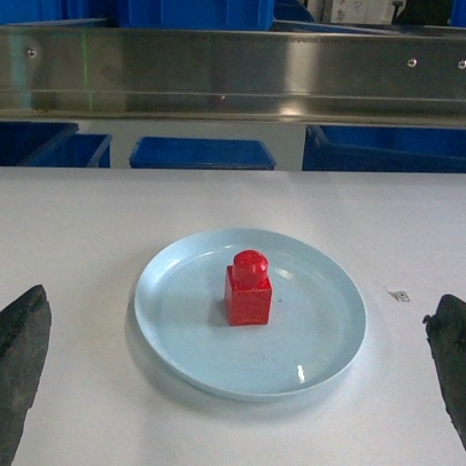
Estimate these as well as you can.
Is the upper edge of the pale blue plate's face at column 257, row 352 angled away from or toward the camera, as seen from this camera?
Away from the camera

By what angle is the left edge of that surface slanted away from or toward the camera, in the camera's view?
Toward the camera by 6°

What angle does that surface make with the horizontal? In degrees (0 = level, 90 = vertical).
3°

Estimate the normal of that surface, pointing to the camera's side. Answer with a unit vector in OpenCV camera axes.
[0.04, -0.81, -0.59]

